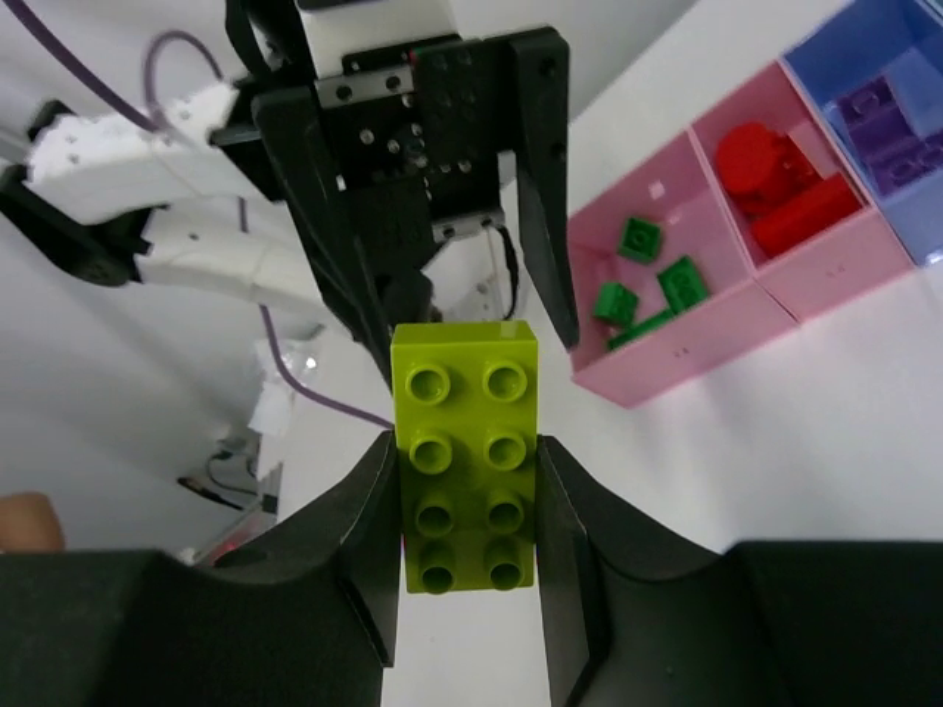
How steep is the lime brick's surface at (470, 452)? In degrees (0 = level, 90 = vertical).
65°
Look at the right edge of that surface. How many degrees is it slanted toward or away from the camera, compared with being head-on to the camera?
away from the camera by 2°
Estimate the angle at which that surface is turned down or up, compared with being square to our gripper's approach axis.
up by 33°
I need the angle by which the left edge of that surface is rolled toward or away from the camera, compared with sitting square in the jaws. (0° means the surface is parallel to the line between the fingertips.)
toward the camera by 2°
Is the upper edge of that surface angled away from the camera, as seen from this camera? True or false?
false
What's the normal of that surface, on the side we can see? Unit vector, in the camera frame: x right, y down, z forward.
x=0.03, y=0.26, z=-0.96
